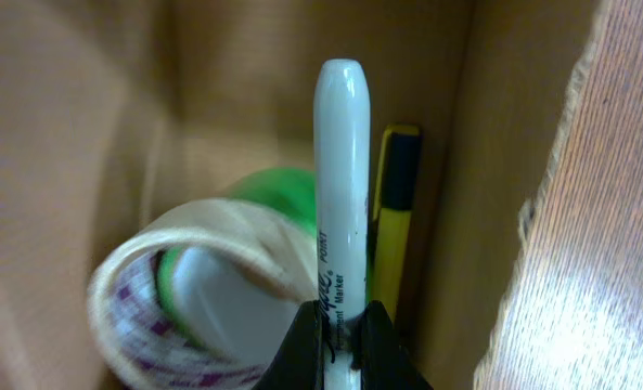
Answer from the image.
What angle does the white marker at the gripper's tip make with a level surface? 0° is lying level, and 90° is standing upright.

4°.

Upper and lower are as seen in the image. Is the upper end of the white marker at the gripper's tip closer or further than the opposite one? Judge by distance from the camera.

Closer.

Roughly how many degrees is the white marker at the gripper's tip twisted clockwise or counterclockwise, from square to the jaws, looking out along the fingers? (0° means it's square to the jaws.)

0°.

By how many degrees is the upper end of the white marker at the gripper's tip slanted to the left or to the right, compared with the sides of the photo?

To the right by 1°.

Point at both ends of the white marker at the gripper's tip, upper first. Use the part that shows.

(343,60) and (339,389)

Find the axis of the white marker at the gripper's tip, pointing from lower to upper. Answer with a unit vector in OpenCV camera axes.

(-0.01, -0.95, -0.31)

